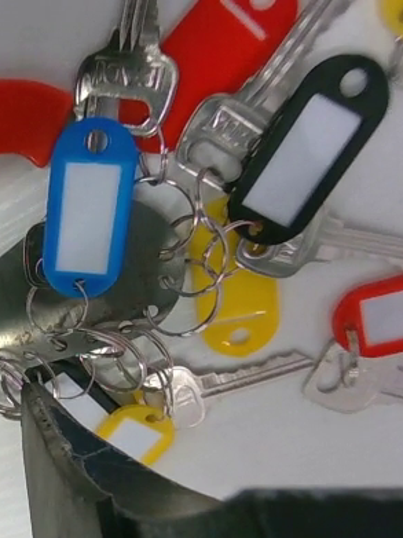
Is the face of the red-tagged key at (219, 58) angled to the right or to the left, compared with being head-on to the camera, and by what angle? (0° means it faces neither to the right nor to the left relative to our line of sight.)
right by 13°
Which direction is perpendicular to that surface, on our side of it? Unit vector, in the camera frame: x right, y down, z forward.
[0.20, 0.30, -0.93]
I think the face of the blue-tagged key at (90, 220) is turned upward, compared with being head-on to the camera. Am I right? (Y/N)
N
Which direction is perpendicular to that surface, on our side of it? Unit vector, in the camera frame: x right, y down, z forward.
[0.21, 0.34, -0.92]
